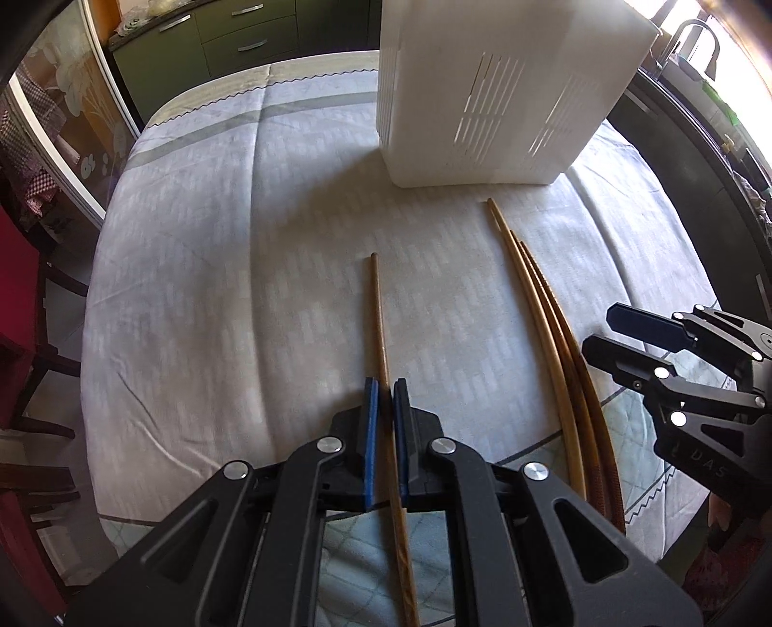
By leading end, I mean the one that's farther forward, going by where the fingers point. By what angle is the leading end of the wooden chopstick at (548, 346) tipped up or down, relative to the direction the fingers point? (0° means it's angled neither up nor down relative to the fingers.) 56° up
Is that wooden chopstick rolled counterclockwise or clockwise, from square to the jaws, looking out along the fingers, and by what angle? 14° counterclockwise
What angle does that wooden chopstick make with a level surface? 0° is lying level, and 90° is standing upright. 0°
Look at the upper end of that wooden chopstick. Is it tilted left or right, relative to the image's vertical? Left
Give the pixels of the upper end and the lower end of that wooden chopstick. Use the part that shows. (489, 198) and (579, 501)
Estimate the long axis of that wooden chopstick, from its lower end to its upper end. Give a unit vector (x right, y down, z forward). (-0.21, -0.92, 0.32)
